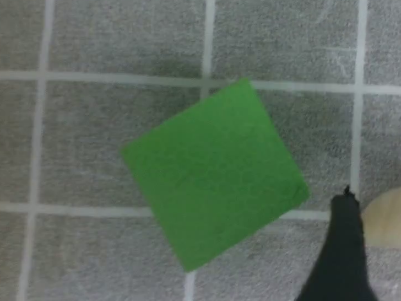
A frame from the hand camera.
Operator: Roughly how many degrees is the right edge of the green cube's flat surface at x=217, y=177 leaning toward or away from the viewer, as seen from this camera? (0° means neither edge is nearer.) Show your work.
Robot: Normal (right, down, forward): [-0.10, -0.02, -0.99]
Result: Toward by 4 degrees
